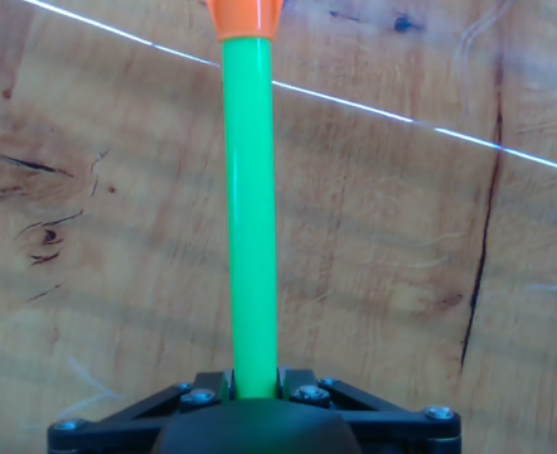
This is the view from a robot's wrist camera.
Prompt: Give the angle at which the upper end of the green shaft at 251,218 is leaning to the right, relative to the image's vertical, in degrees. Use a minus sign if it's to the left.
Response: -1

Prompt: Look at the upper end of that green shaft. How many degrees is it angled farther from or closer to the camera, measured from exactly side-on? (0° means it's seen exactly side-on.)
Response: 5° closer to the camera

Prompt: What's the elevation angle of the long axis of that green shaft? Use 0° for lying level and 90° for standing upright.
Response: 11°

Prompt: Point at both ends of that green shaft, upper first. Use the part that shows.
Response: 247,38 and 256,398

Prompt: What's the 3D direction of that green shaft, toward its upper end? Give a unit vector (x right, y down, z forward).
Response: (-0.02, -0.99, -0.10)

